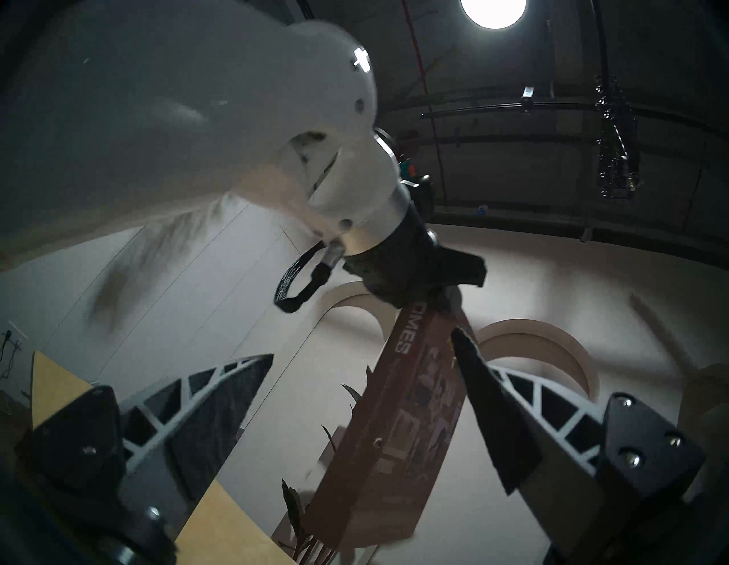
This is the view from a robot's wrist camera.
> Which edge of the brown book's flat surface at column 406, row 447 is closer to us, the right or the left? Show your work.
Normal (right, down, forward): (0.75, 0.07, -0.66)
Result: The left edge.
